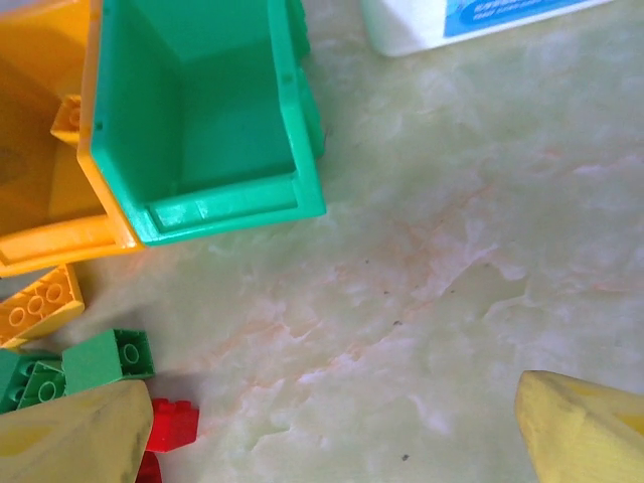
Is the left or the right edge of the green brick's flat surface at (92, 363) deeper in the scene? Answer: left
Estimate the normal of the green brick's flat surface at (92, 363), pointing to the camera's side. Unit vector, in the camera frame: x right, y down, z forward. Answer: x=-0.24, y=-0.27, z=-0.93
